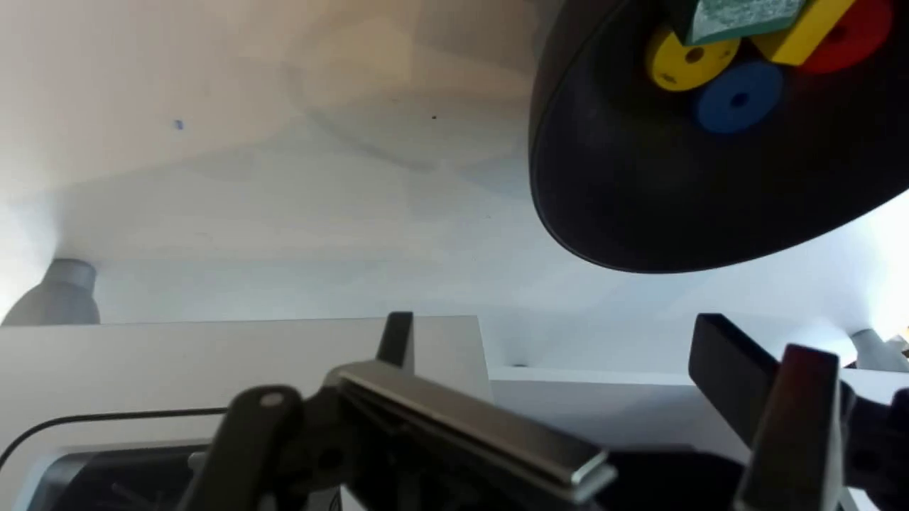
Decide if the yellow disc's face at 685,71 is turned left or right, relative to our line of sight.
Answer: Right.
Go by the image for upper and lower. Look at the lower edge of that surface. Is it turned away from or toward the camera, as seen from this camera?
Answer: Away from the camera.
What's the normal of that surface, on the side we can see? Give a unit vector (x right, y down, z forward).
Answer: (0.12, 0.87, -0.48)
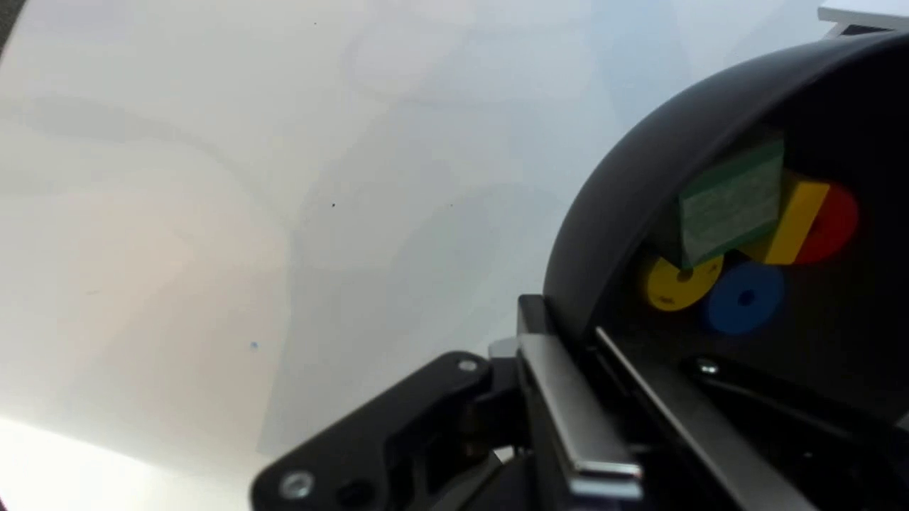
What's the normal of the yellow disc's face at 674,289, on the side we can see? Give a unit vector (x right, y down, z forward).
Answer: (0.23, 0.53, -0.81)
